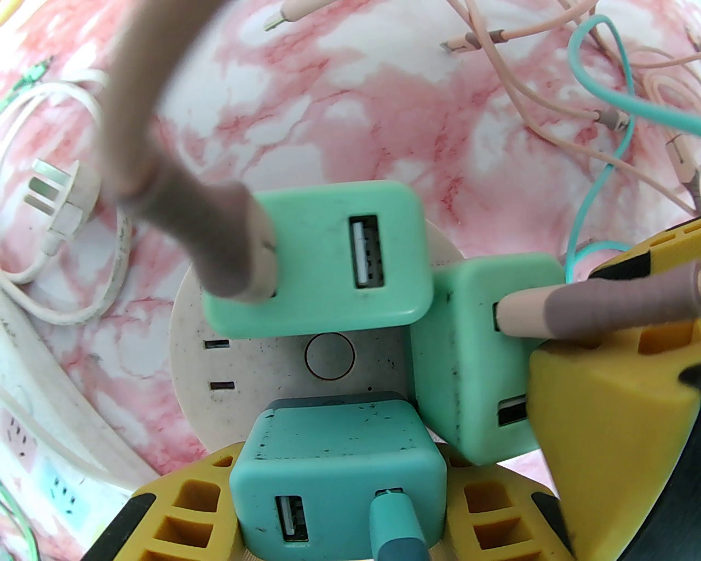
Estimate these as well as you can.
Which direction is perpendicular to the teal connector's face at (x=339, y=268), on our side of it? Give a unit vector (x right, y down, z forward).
x=0.07, y=-0.03, z=-1.00
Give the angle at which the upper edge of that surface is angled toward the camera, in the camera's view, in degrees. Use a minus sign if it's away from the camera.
-4
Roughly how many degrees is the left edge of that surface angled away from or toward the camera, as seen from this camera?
2 degrees toward the camera.
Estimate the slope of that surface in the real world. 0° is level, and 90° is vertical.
7 degrees.
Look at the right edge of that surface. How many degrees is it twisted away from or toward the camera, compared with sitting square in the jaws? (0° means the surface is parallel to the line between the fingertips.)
1 degree toward the camera.
